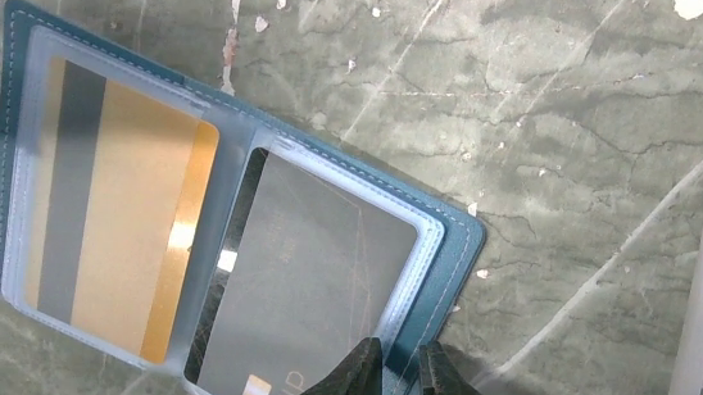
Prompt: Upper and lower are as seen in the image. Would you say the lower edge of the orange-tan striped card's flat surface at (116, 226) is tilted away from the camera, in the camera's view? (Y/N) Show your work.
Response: Normal (right, down, forward): (-0.29, 0.11, -0.95)
Result: Y

